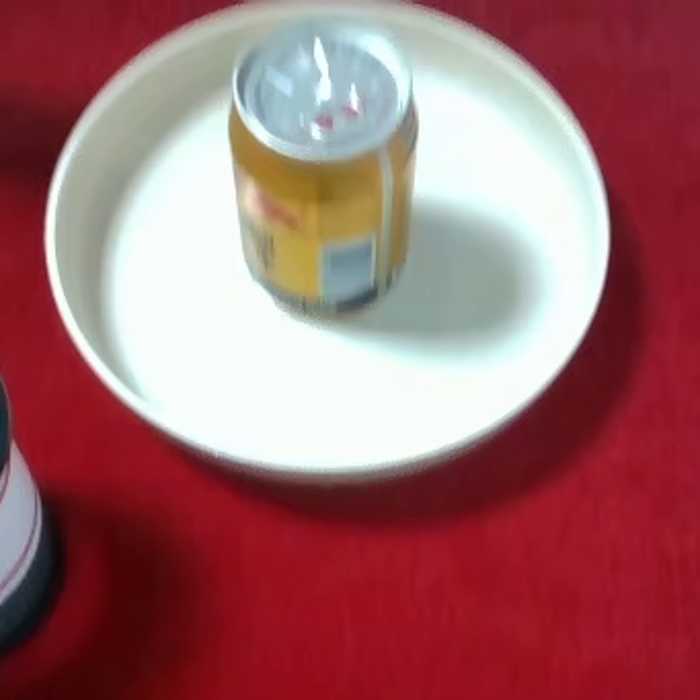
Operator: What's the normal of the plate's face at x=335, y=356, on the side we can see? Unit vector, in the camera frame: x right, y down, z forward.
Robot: [0.01, -0.52, -0.86]
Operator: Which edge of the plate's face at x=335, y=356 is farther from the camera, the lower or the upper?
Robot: upper
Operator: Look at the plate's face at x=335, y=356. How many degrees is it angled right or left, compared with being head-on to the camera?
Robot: 0 degrees
